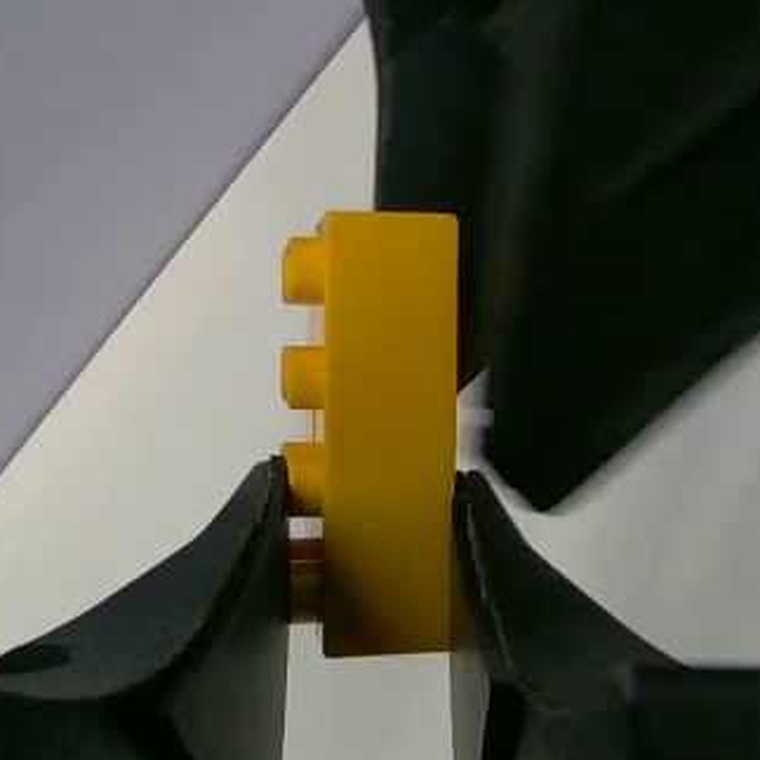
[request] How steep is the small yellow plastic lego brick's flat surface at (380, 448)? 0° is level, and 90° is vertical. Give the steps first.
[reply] Normal (right, down, forward): (0.12, 0.00, -0.99)
Up: (-0.19, -0.48, -0.85)
Result: 35 degrees.
